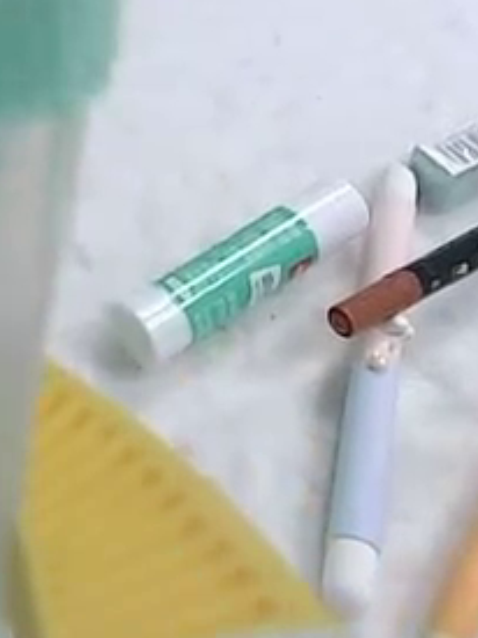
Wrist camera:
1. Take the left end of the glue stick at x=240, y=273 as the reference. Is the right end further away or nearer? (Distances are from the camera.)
Further away
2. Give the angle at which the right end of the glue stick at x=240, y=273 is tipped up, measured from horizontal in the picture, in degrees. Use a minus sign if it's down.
33
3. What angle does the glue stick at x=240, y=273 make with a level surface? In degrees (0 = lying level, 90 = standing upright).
2 degrees
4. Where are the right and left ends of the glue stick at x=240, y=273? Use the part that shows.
x=361, y=194 and x=125, y=348
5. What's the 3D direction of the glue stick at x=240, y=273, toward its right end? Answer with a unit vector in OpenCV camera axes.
[0.70, -0.49, 0.53]
